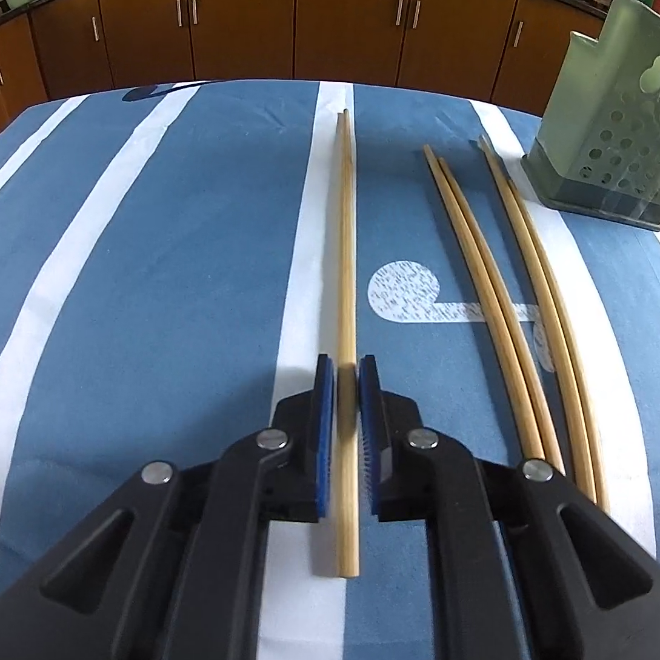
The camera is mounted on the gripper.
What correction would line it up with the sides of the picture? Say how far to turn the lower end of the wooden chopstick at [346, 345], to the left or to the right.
0°
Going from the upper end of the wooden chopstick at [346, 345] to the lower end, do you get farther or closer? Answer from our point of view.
Closer
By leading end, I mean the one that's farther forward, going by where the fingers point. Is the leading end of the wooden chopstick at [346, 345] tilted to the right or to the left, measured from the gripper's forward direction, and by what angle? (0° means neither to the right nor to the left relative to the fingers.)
Right by 1°
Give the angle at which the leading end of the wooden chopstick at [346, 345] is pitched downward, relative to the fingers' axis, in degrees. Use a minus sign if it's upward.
-35
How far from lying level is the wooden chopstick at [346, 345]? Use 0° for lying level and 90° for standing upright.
1°
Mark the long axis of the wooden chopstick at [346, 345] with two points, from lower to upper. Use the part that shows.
[345, 577] and [347, 109]
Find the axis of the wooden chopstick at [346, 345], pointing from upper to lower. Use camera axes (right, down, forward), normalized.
(-0.03, 0.85, -0.52)
